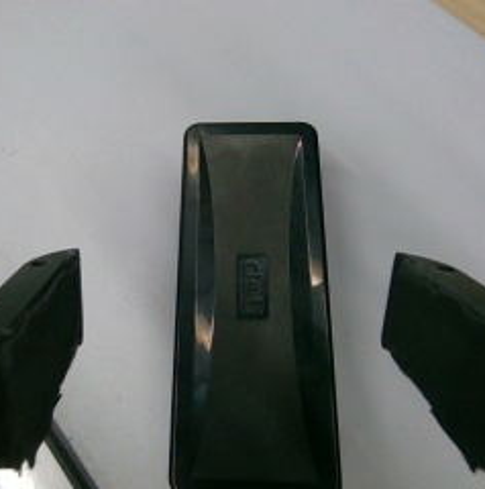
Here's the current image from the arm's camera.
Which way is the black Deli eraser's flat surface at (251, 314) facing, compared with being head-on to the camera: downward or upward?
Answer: upward
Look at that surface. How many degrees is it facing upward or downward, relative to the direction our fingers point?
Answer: upward by 37°
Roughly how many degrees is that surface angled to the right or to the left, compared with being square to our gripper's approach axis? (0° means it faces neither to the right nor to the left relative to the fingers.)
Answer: to the left by 5°
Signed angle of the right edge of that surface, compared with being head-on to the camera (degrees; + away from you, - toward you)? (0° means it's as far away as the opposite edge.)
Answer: 4
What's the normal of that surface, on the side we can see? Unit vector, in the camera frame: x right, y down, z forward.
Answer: [0.05, -0.32, -0.95]
